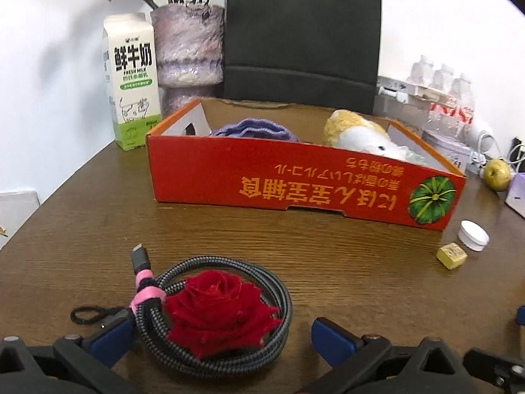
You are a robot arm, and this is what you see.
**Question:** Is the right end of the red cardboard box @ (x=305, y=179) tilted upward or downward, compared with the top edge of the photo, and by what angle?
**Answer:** Downward by 7 degrees

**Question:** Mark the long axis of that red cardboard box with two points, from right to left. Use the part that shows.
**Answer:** (x=462, y=209) and (x=144, y=168)

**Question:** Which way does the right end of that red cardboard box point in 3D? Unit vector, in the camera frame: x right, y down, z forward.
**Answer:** (1.00, 0.09, 0.03)

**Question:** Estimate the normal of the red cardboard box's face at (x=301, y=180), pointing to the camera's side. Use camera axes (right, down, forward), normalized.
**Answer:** (-0.02, 0.51, -0.86)

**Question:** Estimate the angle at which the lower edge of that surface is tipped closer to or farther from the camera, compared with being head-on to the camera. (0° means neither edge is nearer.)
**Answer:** Farther from the camera by 28 degrees

